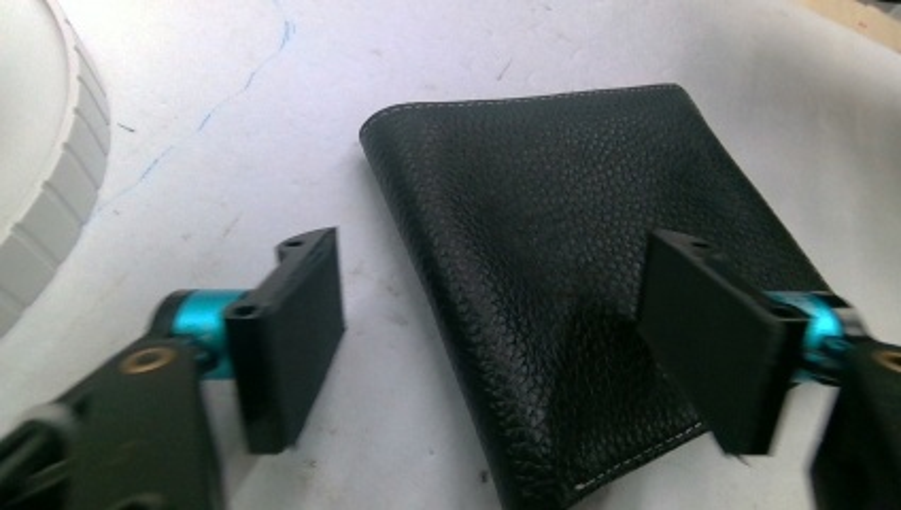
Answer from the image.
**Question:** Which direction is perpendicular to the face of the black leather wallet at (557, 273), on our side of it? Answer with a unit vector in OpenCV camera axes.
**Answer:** (0.23, -0.49, -0.84)

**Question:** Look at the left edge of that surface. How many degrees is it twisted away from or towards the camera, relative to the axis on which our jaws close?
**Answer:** 13° towards

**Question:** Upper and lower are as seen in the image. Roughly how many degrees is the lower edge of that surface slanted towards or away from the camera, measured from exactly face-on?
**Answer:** 30° towards

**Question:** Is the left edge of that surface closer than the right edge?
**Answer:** yes

